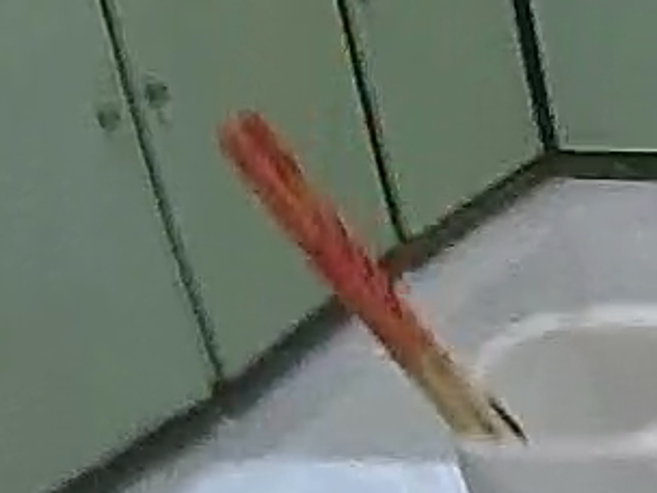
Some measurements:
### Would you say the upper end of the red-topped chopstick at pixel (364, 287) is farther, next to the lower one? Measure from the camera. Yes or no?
no

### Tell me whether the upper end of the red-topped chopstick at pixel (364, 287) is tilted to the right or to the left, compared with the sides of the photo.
left

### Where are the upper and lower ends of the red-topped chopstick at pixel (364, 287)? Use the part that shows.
(228, 119) and (504, 452)

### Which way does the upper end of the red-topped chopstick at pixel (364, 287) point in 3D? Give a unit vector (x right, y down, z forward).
x=-0.63, y=-0.75, z=-0.19

